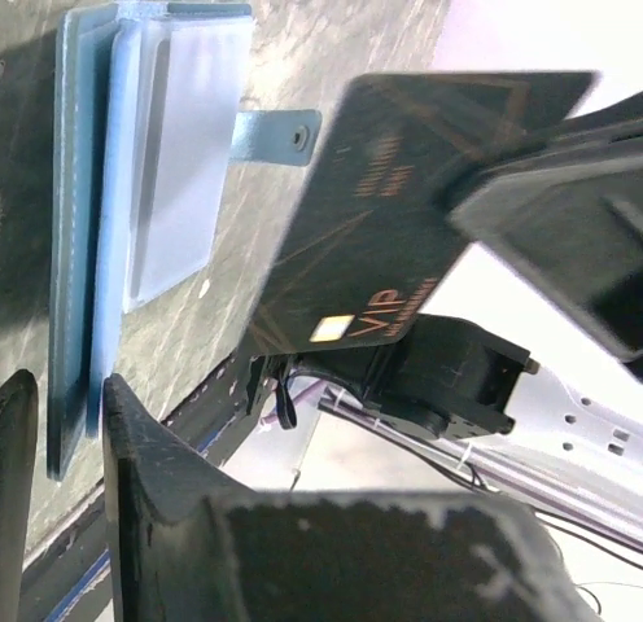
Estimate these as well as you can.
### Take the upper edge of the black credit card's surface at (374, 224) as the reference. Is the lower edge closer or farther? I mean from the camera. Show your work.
Normal (right, down, forward): (0.34, 0.73, -0.60)
Result: Farther.

